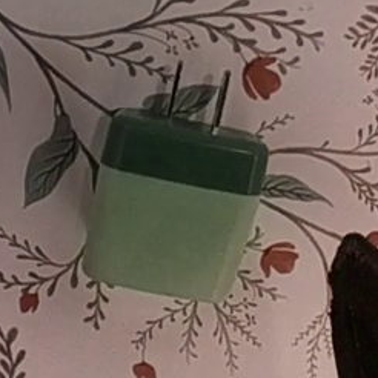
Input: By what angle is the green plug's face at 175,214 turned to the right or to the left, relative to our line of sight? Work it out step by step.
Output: Normal (right, down, forward): x=0.06, y=0.28, z=-0.96
Result: 2° to the right.
